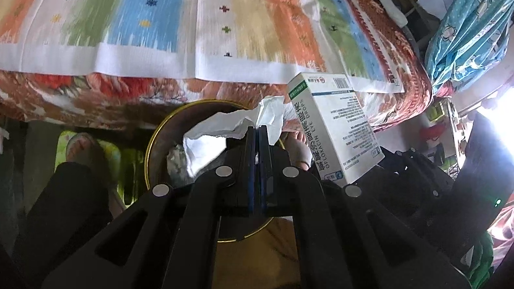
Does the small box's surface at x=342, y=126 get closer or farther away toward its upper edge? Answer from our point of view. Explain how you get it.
Normal (right, down, forward): x=0.45, y=-0.28, z=-0.85
Result: Farther away.
